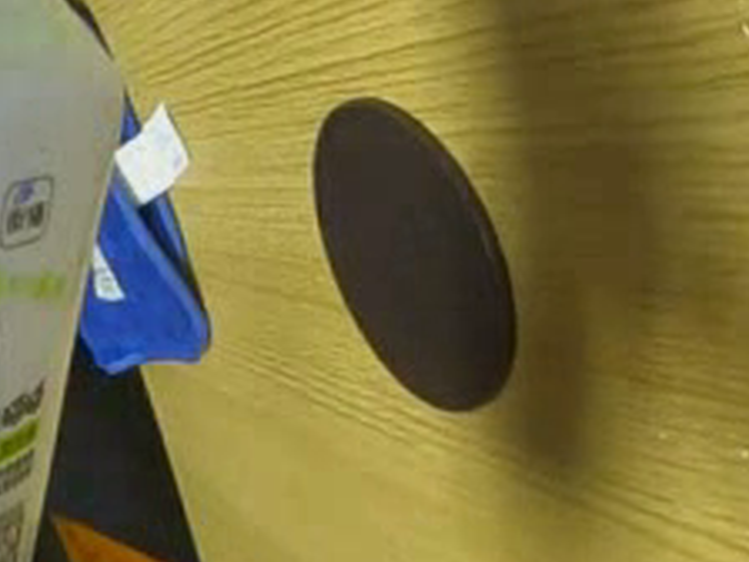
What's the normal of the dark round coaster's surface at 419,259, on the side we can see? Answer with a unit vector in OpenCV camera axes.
[-0.81, 0.36, -0.46]

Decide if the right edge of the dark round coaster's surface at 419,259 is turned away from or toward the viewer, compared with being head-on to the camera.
toward the viewer

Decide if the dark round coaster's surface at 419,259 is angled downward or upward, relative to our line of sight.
downward

